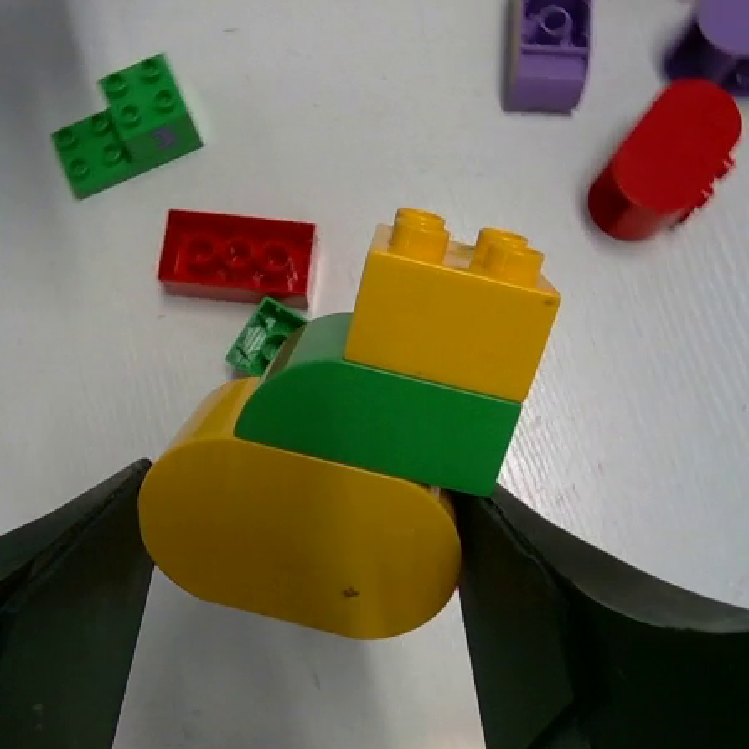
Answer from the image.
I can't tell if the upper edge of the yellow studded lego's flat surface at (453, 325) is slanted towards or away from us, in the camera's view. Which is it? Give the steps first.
Normal (right, down, forward): [-0.01, 0.32, -0.95]
Result: Towards us
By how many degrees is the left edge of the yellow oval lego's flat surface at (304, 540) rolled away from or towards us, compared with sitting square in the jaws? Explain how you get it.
Normal (right, down, forward): [0.00, 0.31, -0.95]
Line between the fingertips: [1.00, 0.01, 0.06]
Result: Away from us by 3°
